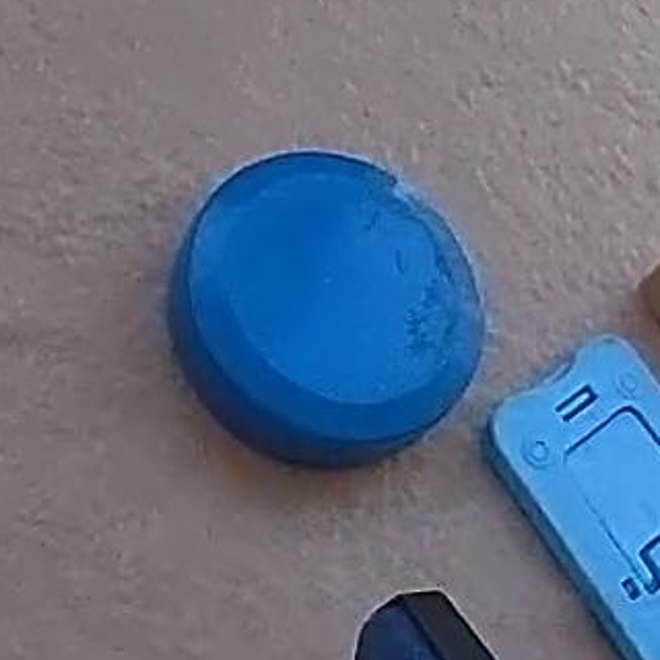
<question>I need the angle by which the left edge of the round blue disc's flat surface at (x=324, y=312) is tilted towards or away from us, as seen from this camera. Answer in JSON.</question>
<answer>{"direction": "towards", "degrees": 22}</answer>
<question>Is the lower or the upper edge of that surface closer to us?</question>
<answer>The lower edge.</answer>
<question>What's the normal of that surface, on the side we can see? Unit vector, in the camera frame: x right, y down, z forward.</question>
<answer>[0.34, -0.41, -0.85]</answer>
